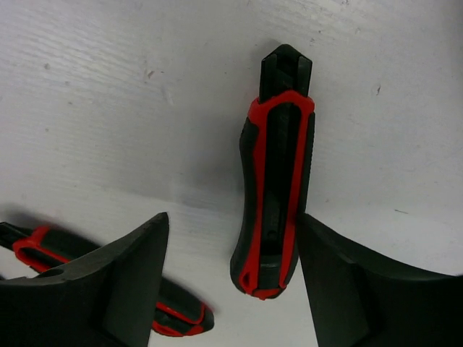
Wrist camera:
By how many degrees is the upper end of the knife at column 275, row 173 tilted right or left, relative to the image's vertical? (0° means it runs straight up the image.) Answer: 7 degrees right
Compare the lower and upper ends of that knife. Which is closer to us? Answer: upper
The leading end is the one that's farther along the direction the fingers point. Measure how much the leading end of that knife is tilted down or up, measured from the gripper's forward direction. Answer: 75 degrees up
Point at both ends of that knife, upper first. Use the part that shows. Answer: column 290, row 44 and column 260, row 299
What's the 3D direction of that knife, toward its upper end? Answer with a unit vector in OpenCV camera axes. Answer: x=0.02, y=-0.84, z=-0.54
